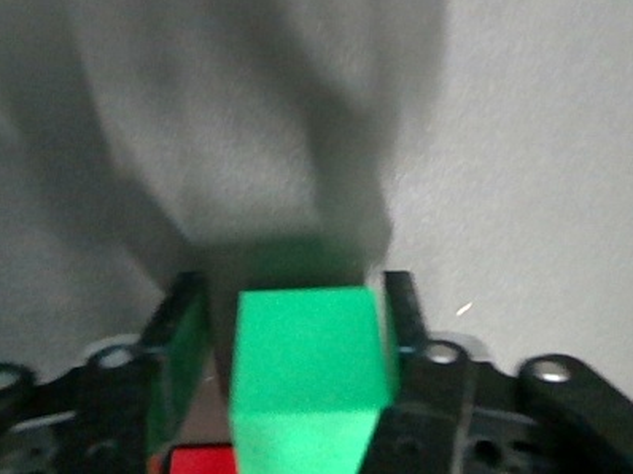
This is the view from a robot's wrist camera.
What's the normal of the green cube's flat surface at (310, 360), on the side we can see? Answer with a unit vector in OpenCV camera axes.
x=-0.01, y=-0.72, z=-0.69
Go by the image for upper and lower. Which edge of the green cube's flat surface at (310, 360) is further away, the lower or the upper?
upper
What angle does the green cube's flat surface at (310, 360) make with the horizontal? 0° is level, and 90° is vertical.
88°
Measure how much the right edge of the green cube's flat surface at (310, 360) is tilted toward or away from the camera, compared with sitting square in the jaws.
1° away
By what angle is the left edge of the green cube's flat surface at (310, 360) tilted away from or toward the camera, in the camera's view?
1° away
